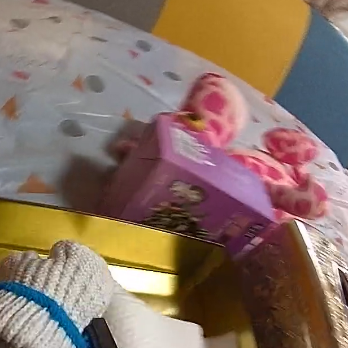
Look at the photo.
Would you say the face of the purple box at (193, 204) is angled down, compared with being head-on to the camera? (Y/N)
Y
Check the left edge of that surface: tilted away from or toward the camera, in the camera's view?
toward the camera
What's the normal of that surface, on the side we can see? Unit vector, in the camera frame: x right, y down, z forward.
x=0.11, y=0.59, z=-0.80
